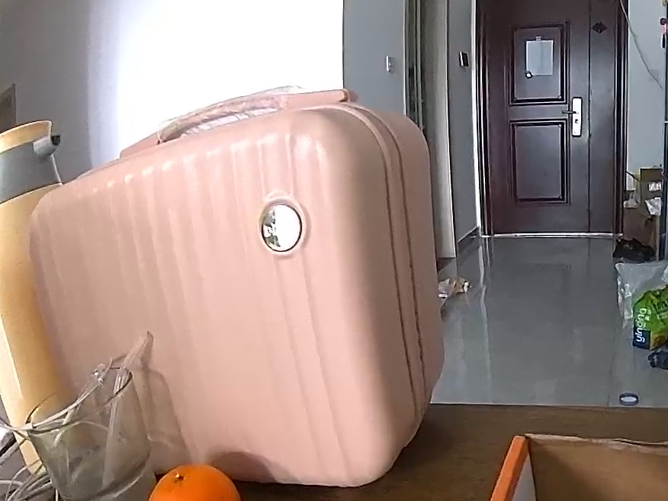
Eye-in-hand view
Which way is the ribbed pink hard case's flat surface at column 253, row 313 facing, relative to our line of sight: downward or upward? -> Down
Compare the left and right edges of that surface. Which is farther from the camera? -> Left
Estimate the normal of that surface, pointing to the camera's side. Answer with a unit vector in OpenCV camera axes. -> (-0.39, 0.26, -0.88)
